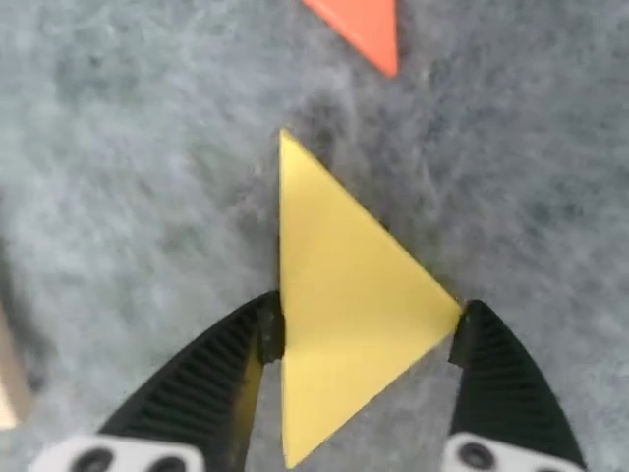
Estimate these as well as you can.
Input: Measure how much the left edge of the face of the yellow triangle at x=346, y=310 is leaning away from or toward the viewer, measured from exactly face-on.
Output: 1° away from the viewer
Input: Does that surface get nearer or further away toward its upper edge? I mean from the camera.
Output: Nearer
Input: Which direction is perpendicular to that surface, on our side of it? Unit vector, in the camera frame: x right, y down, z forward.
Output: (-0.08, 0.33, -0.94)
